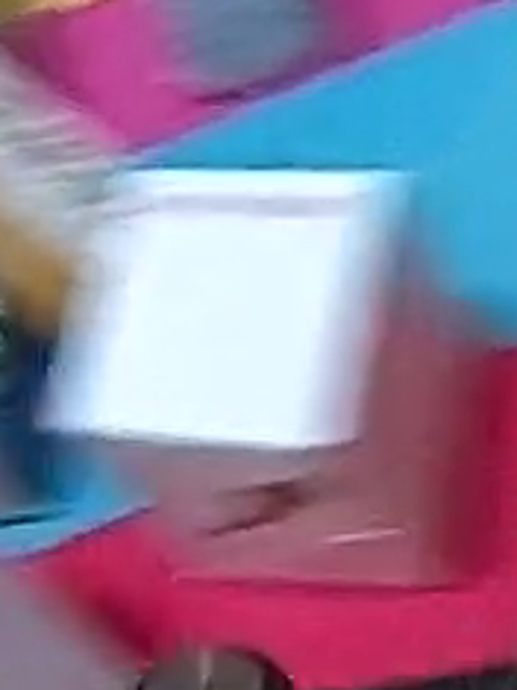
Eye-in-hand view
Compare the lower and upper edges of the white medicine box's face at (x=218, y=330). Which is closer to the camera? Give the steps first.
Normal (right, down, forward): x=-0.38, y=-0.52, z=-0.76
Result: the lower edge

